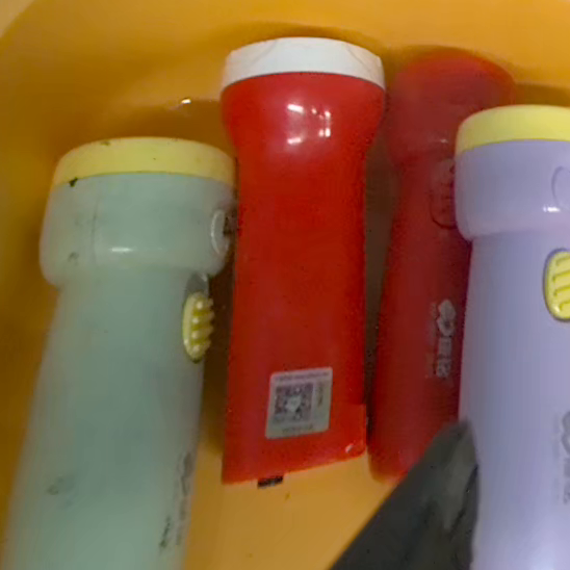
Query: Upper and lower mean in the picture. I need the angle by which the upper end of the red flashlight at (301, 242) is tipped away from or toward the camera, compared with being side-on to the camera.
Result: 6 degrees away from the camera
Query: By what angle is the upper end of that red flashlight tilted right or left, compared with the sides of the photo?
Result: 2 degrees right
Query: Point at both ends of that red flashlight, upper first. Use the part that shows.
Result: (310, 37) and (291, 474)
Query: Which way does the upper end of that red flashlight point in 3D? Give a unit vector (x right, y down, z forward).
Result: [-0.03, -1.00, 0.06]
